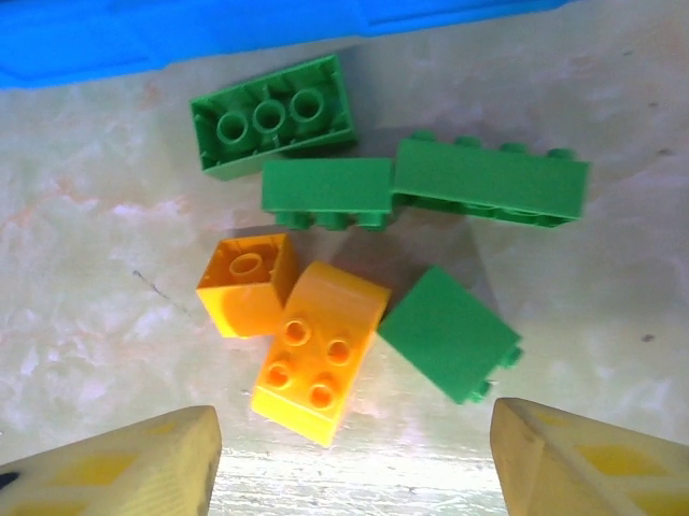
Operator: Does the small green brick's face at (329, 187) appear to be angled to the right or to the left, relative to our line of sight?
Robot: to the left
